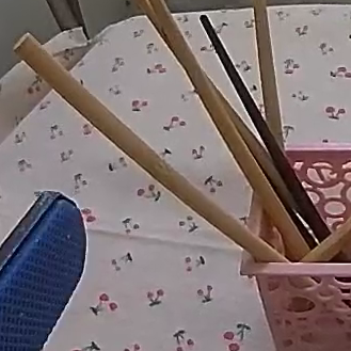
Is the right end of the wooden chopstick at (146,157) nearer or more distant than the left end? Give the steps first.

Ends: right (281,266); left (18,40)
Axis, left to right (right, down, forward): x=0.68, y=0.57, z=0.45
Result: More distant

